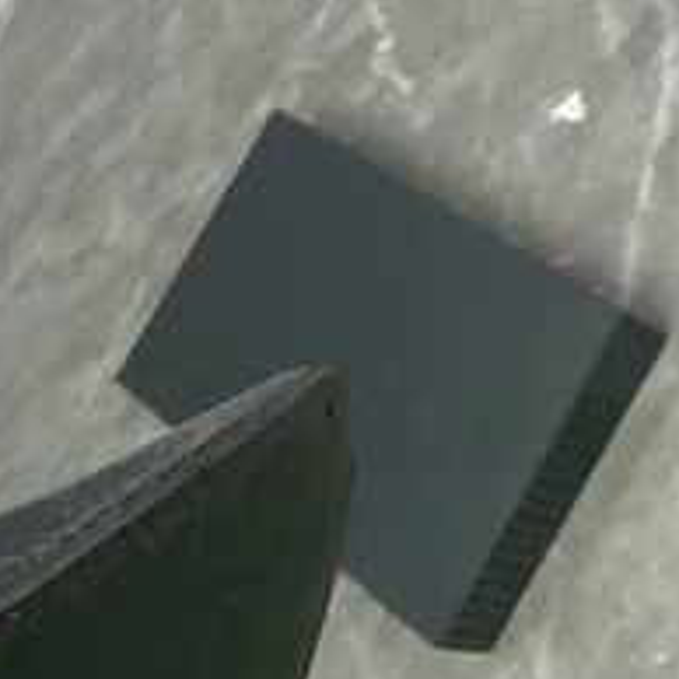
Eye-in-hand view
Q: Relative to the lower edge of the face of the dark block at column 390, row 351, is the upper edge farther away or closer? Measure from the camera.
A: farther away
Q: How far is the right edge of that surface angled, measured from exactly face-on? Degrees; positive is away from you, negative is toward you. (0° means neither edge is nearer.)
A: -40
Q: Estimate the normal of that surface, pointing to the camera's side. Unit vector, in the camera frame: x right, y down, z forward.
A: [-0.65, -0.26, -0.72]
